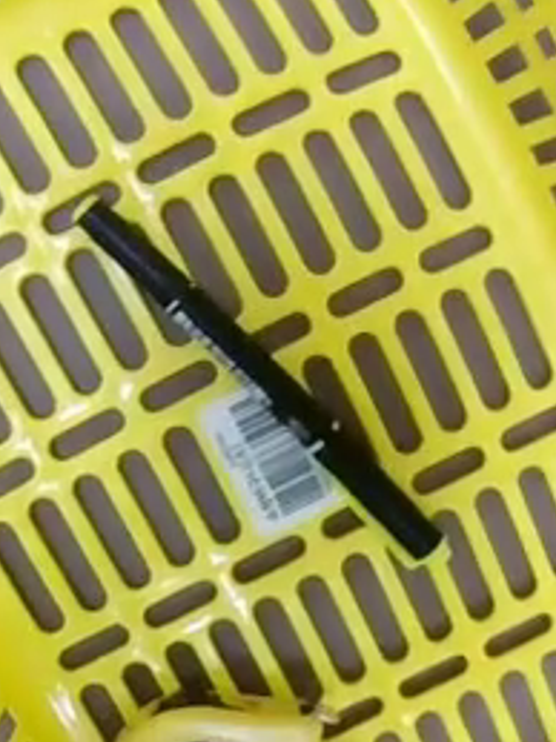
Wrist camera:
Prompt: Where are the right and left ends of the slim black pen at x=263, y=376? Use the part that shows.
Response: x=433, y=551 and x=85, y=209

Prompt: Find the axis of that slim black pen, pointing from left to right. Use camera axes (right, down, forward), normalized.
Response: (0.70, 0.70, 0.12)

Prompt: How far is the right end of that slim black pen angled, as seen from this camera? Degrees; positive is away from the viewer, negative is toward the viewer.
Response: 7

